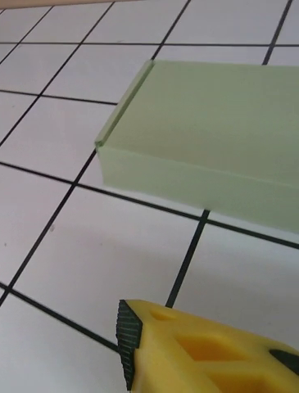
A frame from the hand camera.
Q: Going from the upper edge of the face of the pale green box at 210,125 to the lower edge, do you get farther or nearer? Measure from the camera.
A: nearer
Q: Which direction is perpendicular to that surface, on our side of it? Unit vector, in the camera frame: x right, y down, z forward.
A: x=-0.05, y=-0.58, z=-0.82
